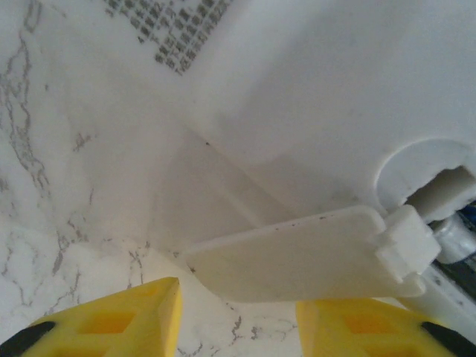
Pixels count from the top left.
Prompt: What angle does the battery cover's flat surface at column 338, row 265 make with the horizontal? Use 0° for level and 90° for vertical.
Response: 14 degrees.

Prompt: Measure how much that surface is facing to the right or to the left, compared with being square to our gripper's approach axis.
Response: 19 degrees to the left.

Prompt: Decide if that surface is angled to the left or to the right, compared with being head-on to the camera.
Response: To the left.

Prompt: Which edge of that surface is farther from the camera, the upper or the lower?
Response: The lower edge.

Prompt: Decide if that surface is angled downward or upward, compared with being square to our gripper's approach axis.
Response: Downward.

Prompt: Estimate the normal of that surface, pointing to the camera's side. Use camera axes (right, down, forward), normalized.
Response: (-0.33, 0.55, -0.77)

